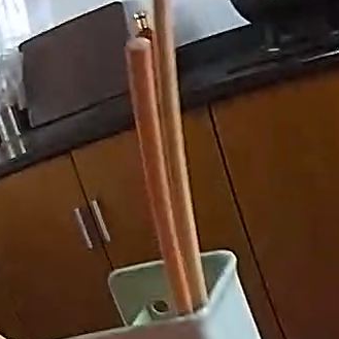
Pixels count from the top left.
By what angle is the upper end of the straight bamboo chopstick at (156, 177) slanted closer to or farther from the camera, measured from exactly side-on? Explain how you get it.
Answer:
Ends: upper (139, 38); lower (183, 314)
Axis, lower to upper (right, down, forward): [-0.13, -0.80, -0.59]
Result: Closer to the camera by 38 degrees
